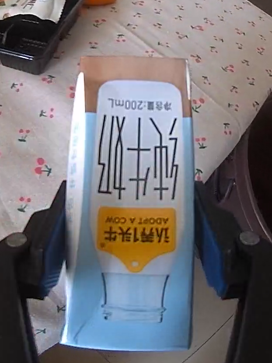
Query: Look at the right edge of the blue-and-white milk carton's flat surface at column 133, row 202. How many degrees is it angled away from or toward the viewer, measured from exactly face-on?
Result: Away from the viewer by 3°.
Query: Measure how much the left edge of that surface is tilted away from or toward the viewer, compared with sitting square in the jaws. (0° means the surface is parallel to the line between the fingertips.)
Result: Toward the viewer by 1°.
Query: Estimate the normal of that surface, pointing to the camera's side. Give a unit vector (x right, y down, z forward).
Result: (0.05, -0.12, -0.99)
